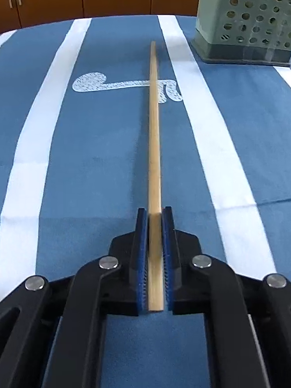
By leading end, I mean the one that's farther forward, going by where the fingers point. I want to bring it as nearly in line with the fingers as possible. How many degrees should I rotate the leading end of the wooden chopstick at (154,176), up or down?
turn it down by 35°

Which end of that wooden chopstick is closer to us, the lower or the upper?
the lower end

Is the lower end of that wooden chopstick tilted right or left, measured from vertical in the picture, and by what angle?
right by 1°

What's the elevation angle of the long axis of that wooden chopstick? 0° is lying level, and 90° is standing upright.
1°

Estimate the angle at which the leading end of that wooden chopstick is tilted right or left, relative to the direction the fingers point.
0°

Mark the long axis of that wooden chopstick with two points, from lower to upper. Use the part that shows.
(156,311) and (153,41)

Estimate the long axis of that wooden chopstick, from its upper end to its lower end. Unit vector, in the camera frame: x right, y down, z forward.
(-0.01, 0.86, -0.51)

